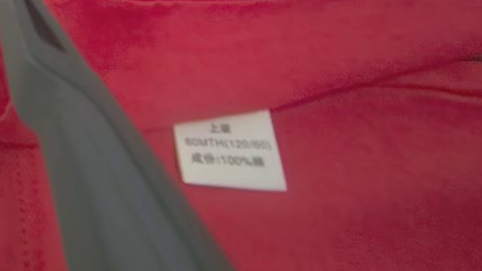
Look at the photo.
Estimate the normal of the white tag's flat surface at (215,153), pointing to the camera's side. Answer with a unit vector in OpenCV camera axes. x=0.21, y=-0.61, z=-0.76
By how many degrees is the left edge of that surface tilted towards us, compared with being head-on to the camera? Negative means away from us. 13
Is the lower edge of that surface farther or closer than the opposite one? Closer.
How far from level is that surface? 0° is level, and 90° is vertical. 14 degrees.
